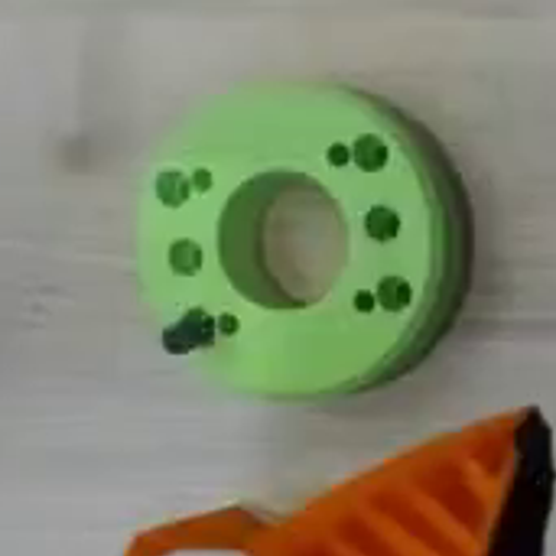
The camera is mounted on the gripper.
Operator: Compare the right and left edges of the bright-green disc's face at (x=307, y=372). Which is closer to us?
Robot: the right edge
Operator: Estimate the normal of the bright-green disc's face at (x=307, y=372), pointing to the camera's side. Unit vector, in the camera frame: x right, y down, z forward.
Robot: [-0.48, -0.02, -0.88]
